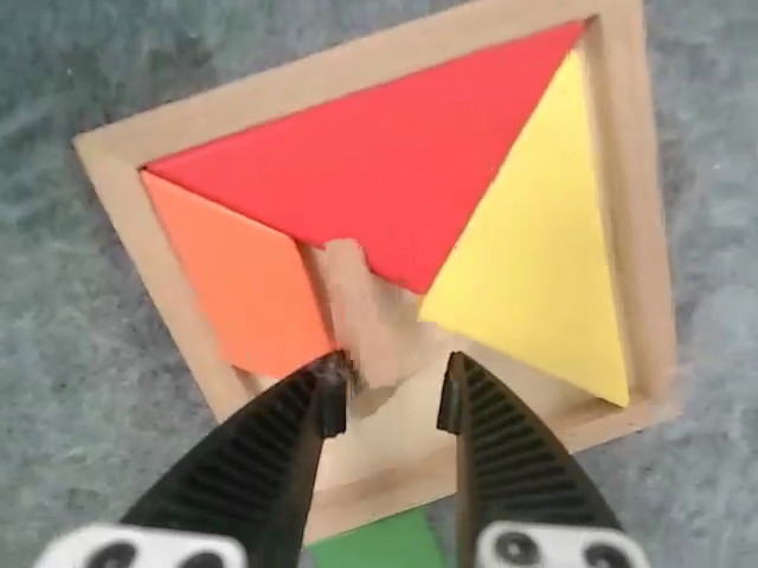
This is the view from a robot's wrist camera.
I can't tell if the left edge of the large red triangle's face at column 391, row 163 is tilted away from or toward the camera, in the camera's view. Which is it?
Toward the camera.
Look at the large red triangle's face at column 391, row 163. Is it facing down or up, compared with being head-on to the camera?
Down.
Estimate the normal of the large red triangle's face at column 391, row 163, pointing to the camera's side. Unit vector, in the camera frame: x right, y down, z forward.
(0.15, 0.35, -0.93)
